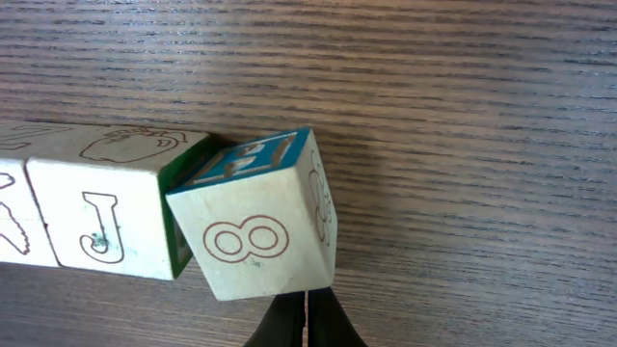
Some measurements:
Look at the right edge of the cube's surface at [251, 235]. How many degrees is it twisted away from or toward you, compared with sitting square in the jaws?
Toward me by 3°.
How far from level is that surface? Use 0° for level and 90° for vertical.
3°.
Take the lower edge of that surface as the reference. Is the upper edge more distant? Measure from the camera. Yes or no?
No.
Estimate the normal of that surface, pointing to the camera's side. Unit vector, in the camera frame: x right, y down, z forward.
(-0.05, 0.39, -0.92)
